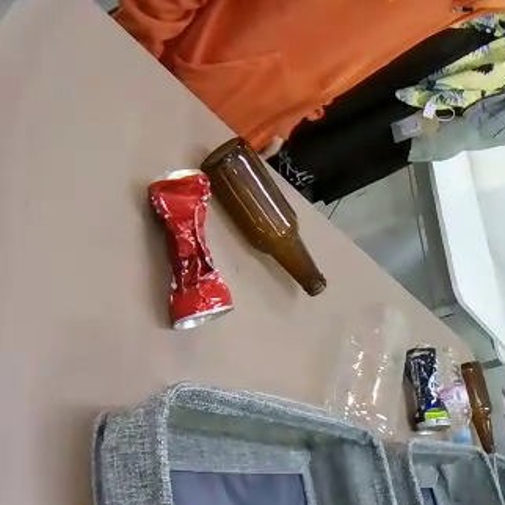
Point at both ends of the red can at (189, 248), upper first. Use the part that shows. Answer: (177, 171) and (204, 324)
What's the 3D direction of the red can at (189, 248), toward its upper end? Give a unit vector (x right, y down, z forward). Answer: (-0.22, -0.91, 0.35)
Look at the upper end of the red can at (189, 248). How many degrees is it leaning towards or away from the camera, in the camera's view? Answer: Away by 22°
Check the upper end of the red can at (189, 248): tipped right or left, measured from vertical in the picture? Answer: Left
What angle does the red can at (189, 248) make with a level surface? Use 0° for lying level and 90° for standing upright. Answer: 2°
